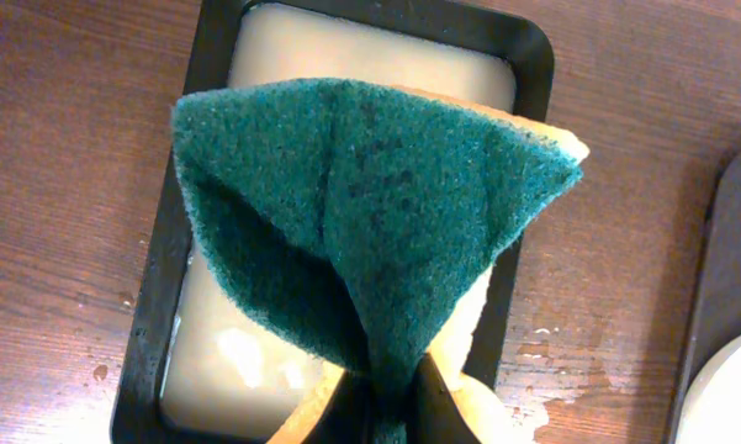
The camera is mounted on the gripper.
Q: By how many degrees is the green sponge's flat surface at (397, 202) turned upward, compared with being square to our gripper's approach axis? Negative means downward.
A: 26
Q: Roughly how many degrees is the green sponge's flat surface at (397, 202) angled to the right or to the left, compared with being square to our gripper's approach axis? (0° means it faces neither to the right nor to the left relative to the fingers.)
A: 0°
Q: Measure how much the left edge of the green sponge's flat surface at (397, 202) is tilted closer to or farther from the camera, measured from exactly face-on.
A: 0°
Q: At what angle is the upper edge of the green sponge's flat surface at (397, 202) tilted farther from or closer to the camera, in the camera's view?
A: 3° farther
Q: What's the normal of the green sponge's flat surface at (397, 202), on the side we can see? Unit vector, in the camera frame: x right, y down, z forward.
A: (-0.06, -0.01, -1.00)
